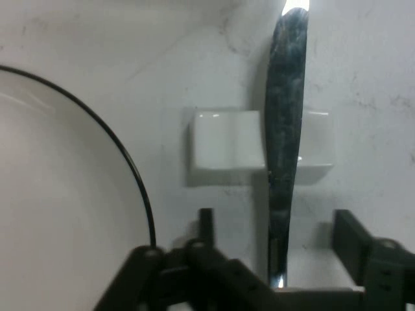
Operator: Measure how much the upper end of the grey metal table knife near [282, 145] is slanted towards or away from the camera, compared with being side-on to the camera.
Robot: away by 5°
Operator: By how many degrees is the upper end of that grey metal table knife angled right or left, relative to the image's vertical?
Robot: right by 2°
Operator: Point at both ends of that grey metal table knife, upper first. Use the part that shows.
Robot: [288, 0] and [278, 287]
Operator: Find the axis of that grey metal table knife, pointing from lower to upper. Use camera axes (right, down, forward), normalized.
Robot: x=0.04, y=-1.00, z=0.04
